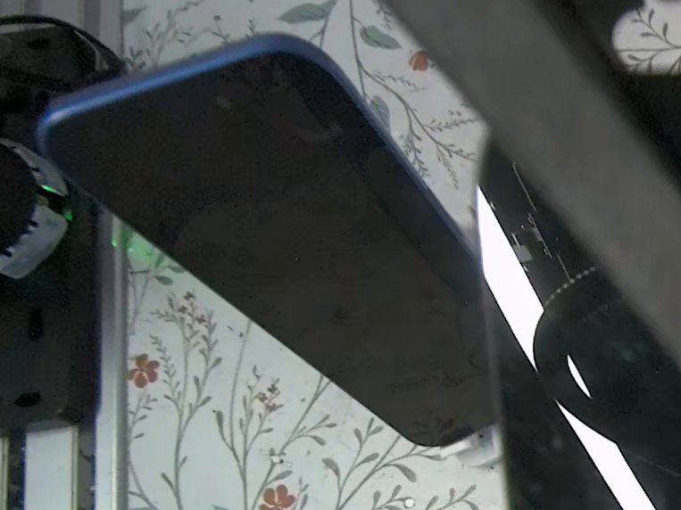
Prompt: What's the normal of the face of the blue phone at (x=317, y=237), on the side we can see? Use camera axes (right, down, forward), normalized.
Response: [0.00, 0.61, -0.79]

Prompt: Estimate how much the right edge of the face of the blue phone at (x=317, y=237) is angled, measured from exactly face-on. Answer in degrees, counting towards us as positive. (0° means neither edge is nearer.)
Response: 1

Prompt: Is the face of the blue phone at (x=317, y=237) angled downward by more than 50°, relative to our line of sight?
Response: nope

